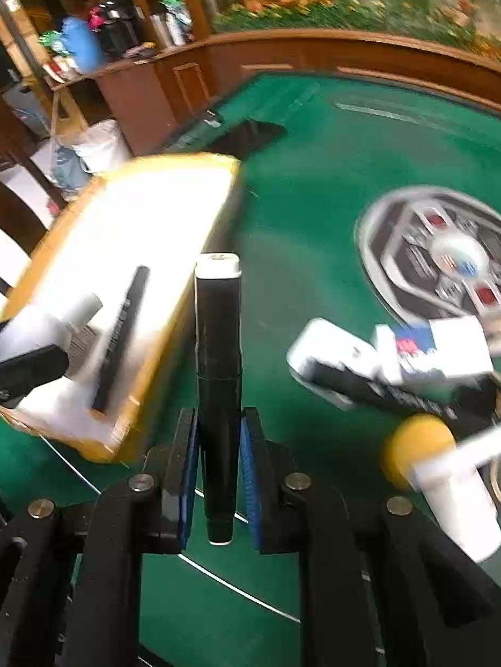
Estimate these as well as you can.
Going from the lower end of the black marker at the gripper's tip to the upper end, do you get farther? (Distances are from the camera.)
no
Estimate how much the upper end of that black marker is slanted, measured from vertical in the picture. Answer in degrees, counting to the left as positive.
0
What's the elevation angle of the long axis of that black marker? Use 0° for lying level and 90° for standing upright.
48 deg
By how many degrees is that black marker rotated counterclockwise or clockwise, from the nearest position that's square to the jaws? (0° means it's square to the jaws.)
0 deg
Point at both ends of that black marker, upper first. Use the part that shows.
(218, 253) and (220, 545)
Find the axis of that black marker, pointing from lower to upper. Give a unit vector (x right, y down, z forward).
(0.03, -0.93, -0.36)
